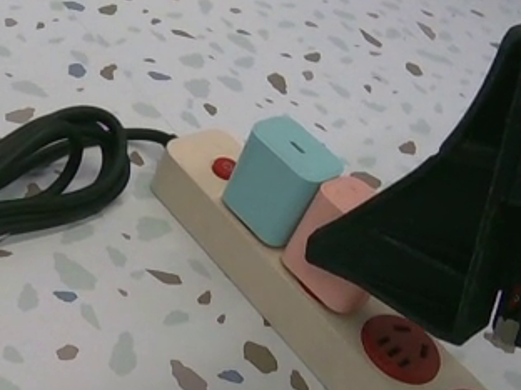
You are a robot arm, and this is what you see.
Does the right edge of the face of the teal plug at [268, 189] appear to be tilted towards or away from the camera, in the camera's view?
Towards.
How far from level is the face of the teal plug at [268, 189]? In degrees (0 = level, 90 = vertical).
90 degrees.
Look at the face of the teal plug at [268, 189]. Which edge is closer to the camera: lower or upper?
Upper.
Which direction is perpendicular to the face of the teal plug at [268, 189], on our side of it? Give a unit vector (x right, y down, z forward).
x=-0.59, y=0.31, z=-0.74
